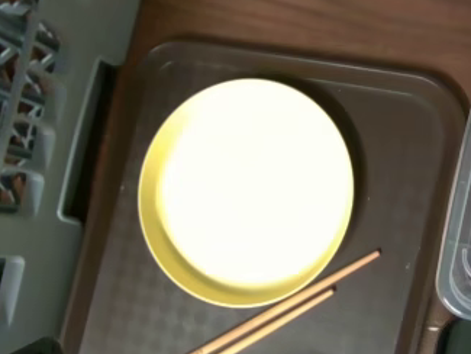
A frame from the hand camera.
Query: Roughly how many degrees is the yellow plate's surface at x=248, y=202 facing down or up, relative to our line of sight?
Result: up by 6°
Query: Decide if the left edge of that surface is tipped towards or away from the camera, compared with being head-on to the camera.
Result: away
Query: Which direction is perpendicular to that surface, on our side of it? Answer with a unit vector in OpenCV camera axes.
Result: x=-0.37, y=-0.14, z=-0.92
